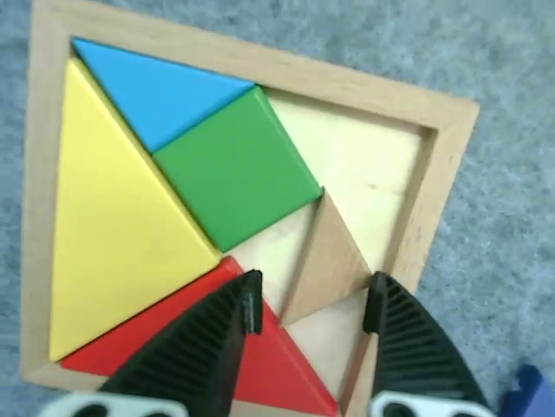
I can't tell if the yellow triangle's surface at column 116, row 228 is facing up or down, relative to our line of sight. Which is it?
Down.
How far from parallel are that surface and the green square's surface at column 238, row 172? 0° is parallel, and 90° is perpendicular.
1°.
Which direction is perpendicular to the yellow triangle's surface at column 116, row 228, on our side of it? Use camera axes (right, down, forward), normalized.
[-0.07, 0.26, -0.96]
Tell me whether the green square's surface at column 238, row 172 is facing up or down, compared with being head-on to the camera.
Down.
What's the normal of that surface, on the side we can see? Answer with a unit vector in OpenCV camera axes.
[-0.06, 0.27, -0.96]
